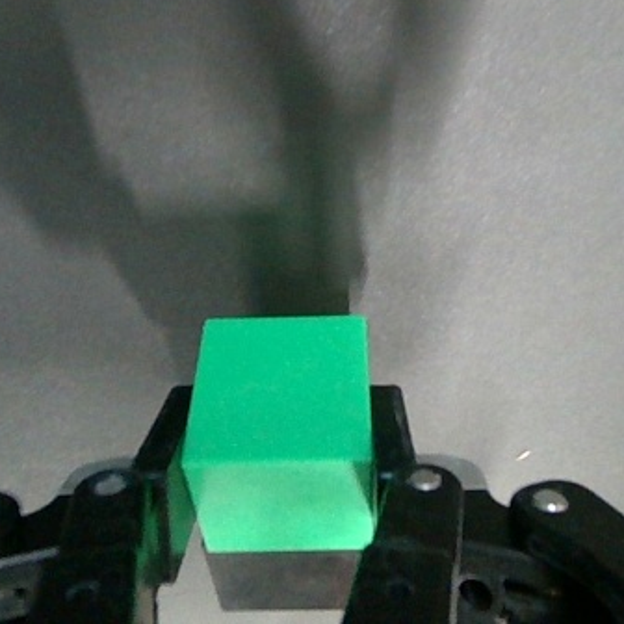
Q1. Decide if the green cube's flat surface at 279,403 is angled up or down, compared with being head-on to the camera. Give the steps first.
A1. Normal (right, down, forward): (-0.07, -0.65, -0.76)
Result: Up

